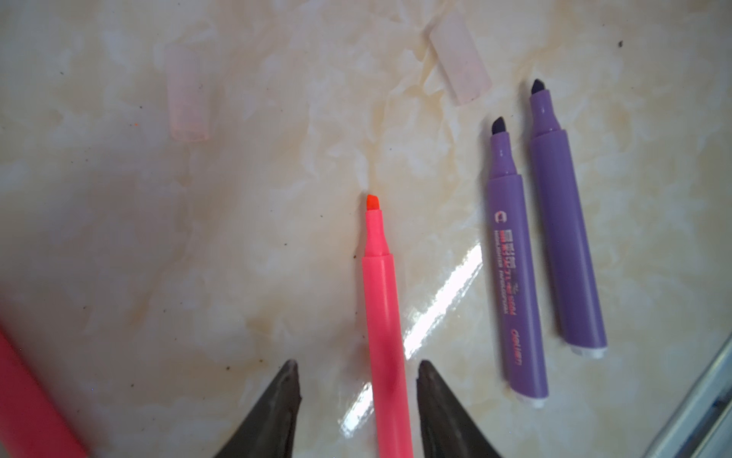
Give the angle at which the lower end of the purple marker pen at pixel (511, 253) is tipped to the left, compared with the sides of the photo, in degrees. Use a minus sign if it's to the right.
-7
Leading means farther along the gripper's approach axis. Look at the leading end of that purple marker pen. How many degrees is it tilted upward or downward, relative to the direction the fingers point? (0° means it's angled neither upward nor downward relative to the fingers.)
Upward by 61 degrees
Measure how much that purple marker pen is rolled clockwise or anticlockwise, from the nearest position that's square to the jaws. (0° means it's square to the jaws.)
Anticlockwise by 6 degrees
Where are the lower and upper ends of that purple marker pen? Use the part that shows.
(529, 406) and (495, 119)
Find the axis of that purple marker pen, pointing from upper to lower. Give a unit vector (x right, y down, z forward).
x=0.10, y=0.99, z=-0.04
